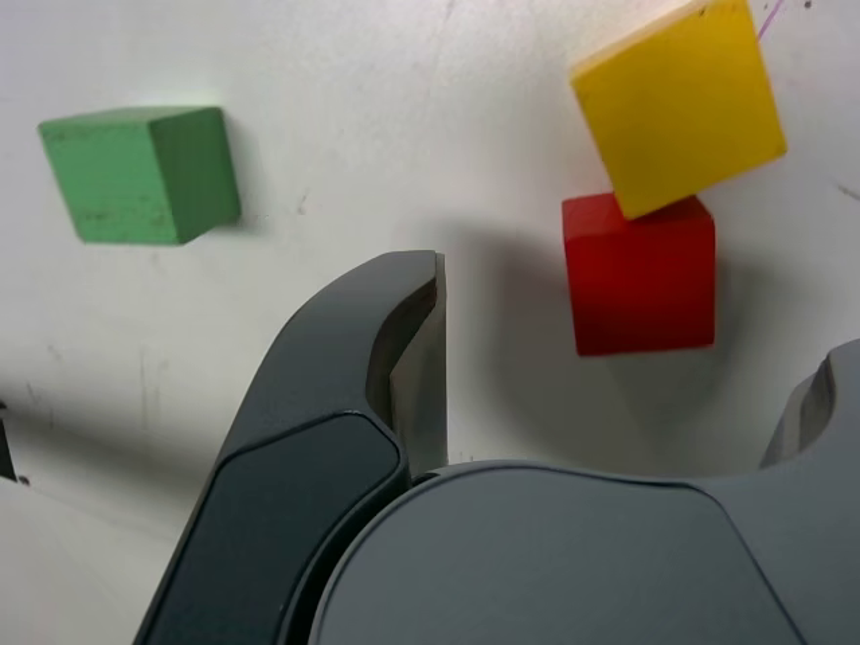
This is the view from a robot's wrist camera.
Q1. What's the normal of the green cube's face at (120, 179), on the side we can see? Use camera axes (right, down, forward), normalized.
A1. x=-0.11, y=0.45, z=-0.88

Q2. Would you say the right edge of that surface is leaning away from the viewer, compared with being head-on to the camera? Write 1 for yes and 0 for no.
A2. 0

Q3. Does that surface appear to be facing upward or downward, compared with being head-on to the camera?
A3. down

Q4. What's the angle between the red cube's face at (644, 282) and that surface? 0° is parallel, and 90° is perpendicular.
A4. 5°

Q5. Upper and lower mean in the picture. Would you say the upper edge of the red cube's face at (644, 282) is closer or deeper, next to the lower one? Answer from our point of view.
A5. closer

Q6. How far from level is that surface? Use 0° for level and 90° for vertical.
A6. 2°

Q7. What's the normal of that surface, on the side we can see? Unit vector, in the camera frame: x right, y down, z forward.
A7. x=-0.20, y=0.45, z=-0.87

